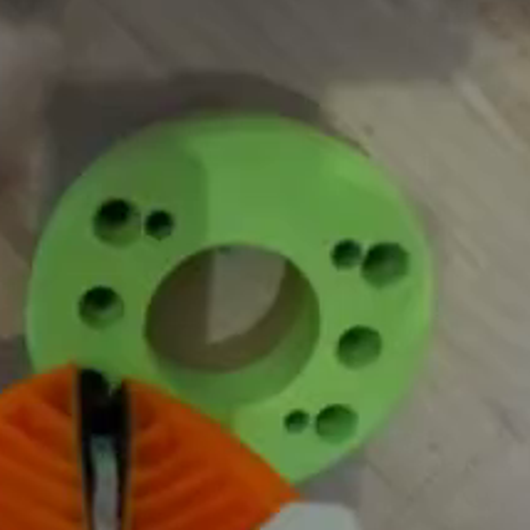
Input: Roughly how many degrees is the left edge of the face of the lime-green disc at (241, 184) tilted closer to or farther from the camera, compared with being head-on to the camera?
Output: 11° closer.
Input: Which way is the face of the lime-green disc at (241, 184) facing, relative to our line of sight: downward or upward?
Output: Down.
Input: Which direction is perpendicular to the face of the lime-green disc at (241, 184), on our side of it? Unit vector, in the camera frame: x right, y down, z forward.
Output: x=0.22, y=0.26, z=-0.94
